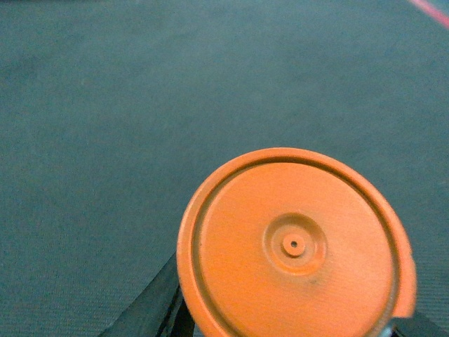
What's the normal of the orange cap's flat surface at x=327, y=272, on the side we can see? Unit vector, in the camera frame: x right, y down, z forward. x=-0.02, y=-0.27, z=-0.96
